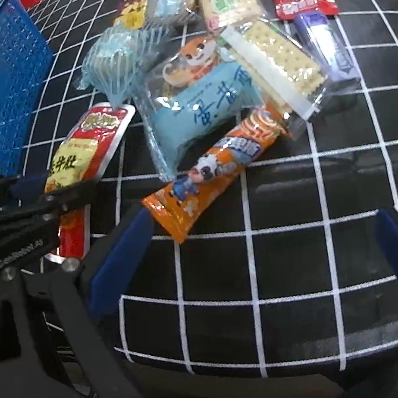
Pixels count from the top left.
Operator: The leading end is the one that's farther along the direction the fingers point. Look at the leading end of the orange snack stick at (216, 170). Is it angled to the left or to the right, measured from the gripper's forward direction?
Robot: To the right
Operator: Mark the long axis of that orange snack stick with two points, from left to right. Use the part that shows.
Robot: (160, 225) and (273, 115)
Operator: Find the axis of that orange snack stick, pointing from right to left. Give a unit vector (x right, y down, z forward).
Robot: x=-0.71, y=0.70, z=0.04
